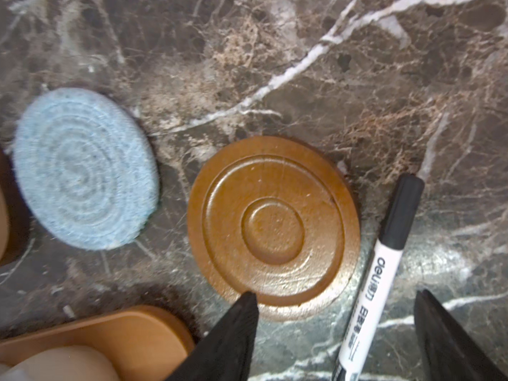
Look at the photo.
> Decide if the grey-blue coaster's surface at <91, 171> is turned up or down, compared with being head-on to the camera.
down
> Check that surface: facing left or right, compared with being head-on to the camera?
left
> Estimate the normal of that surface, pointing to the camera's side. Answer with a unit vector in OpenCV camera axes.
x=-0.44, y=0.25, z=-0.86
